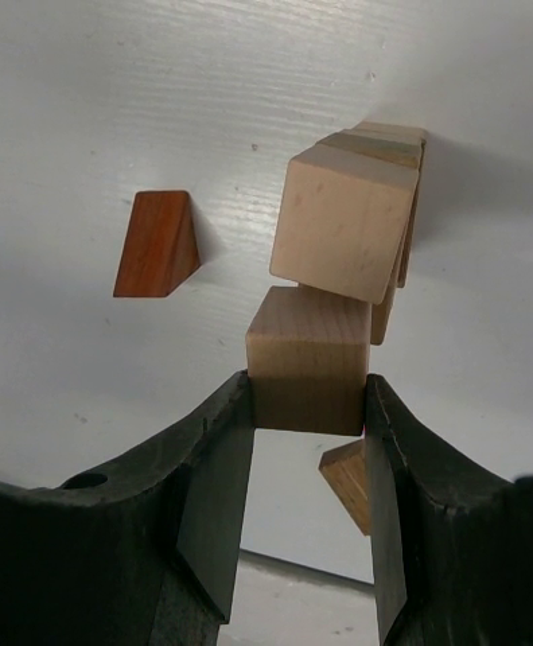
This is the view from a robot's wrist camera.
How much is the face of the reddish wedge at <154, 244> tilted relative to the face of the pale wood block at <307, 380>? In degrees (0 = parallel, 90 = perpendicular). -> 48 deg
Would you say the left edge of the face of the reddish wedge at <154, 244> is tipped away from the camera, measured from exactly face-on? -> yes
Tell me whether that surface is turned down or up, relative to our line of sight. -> up
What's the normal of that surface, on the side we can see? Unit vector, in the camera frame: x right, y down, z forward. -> [-0.24, -0.33, -0.91]
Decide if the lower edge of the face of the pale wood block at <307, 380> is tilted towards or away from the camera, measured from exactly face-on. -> away
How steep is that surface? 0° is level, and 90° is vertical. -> 5 deg
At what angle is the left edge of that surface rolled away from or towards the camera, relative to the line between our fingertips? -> 6 deg away
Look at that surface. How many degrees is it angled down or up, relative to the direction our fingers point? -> 22 deg up
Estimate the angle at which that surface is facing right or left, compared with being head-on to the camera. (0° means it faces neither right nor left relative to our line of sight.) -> 11 deg left
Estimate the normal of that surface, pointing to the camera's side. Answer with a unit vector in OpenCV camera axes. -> [-0.22, 0.48, -0.85]
